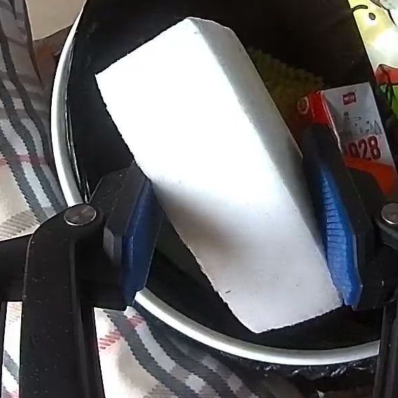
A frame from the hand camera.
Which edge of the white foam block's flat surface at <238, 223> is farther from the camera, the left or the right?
the left edge
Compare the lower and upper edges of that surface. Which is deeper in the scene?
the lower edge
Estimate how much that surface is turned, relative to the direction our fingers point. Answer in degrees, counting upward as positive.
13
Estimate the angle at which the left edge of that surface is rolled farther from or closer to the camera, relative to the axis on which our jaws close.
farther from the camera by 14 degrees
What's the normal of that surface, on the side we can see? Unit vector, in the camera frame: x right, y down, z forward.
x=-0.31, y=0.41, z=-0.86
